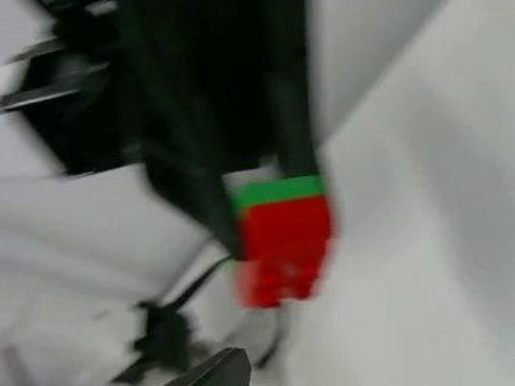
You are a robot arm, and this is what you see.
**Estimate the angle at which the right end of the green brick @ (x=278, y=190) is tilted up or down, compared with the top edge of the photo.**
up by 8°

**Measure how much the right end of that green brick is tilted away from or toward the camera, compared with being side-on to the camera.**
away by 16°

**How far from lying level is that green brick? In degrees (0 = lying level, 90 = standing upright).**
56°

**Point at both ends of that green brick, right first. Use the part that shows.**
(x=323, y=184) and (x=233, y=197)

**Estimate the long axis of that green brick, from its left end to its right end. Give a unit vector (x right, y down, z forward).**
x=0.96, y=-0.15, z=0.24

